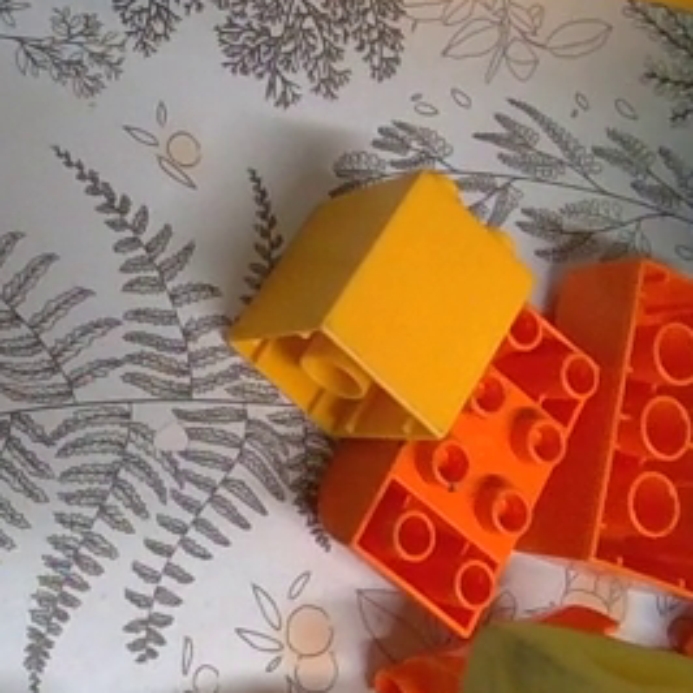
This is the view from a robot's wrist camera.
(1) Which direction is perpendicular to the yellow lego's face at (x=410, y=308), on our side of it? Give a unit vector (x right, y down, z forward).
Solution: (0.59, -0.09, -0.80)
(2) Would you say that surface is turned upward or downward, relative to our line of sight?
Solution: Upward.
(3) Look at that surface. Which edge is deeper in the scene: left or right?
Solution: The right edge.
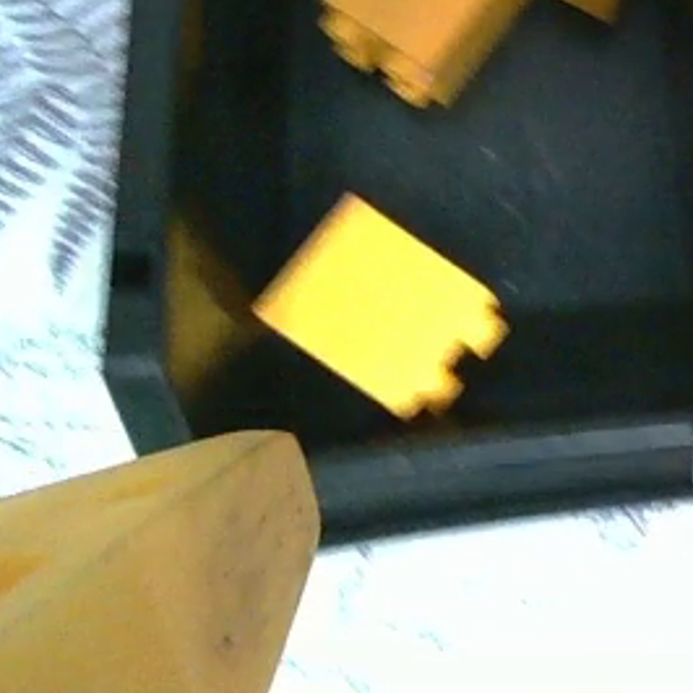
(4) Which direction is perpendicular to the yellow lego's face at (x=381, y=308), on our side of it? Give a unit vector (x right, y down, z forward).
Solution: (-0.15, -0.03, -0.99)
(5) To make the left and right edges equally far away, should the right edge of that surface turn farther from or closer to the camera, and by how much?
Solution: Turn it 7 degrees farther from the camera.
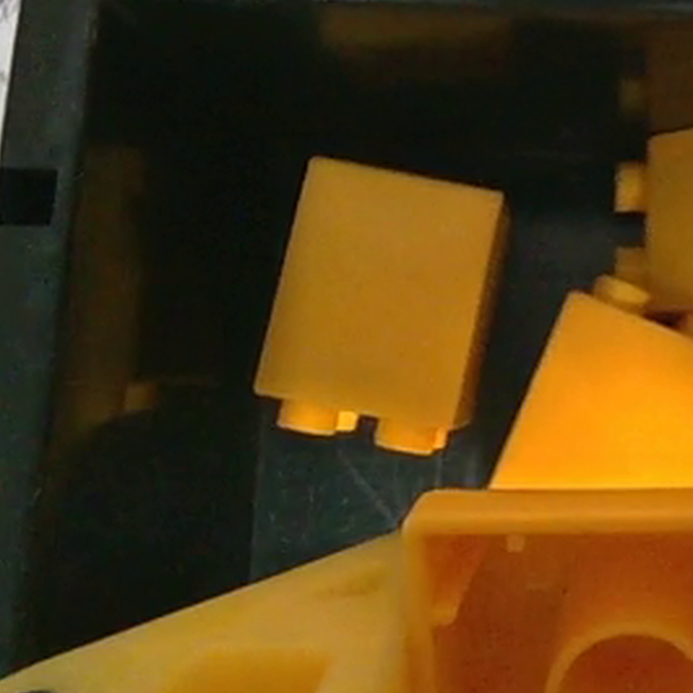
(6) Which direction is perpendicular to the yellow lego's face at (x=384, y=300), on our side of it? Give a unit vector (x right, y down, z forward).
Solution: (-0.19, -0.01, -0.98)
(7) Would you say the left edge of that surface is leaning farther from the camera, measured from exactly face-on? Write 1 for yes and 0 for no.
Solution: 1
